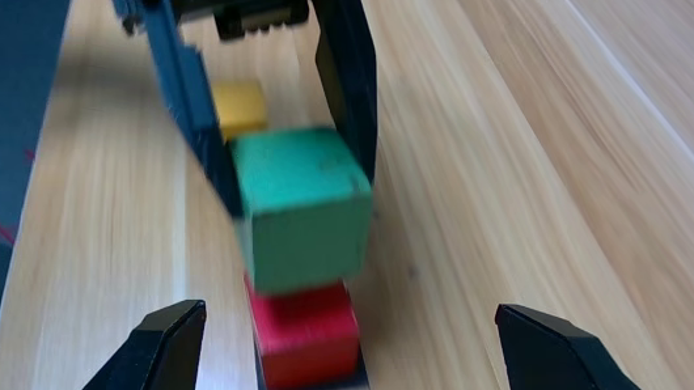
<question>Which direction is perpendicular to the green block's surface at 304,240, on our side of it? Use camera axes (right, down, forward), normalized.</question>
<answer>x=0.36, y=0.45, z=-0.81</answer>
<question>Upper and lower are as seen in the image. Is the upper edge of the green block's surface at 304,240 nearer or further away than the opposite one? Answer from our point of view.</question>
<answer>nearer</answer>
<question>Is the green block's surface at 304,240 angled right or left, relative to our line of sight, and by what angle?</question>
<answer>21 deg right</answer>
